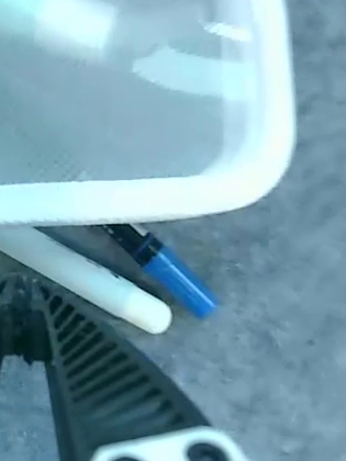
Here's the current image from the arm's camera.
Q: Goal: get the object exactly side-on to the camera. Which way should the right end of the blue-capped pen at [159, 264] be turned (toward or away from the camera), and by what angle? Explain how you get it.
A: Ends: right [213, 311]; left [109, 219]
Axis, left to right (right, down, forward): [0.71, 0.65, 0.27]
Result: Turn it toward the camera by 18°
